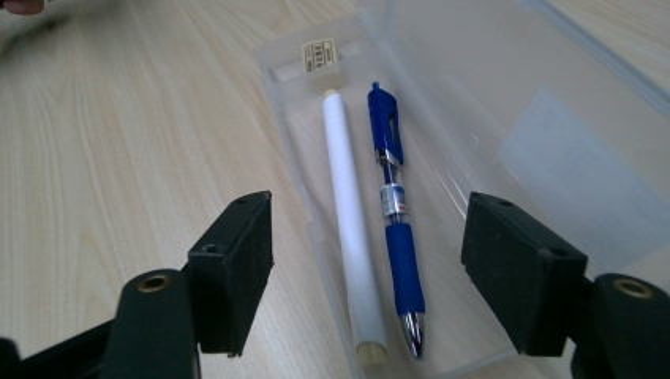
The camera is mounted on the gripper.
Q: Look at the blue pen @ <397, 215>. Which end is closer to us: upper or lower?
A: the lower end
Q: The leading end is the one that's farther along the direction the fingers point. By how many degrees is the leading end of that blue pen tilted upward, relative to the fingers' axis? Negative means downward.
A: 41
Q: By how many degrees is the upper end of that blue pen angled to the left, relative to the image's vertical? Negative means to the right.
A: 8
